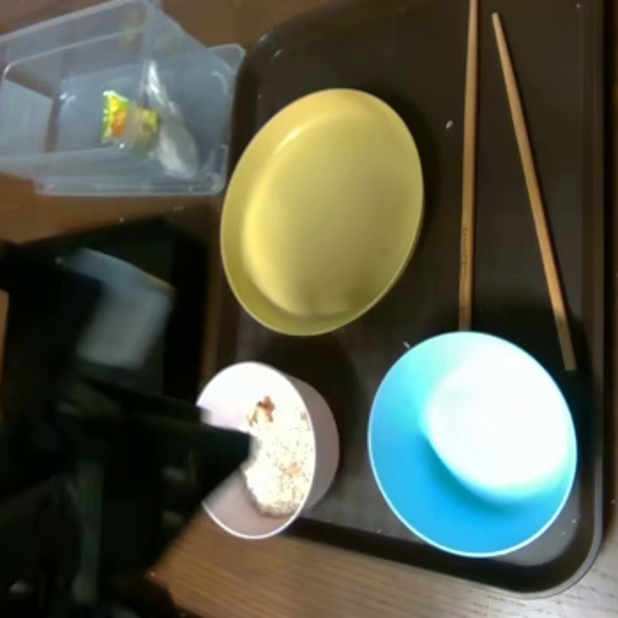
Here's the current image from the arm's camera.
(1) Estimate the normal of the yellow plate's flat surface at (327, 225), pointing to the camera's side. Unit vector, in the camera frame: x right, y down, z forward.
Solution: (-0.61, -0.11, -0.78)
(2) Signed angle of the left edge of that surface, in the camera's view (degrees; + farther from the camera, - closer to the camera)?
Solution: 37
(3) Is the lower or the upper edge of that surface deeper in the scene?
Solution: Upper
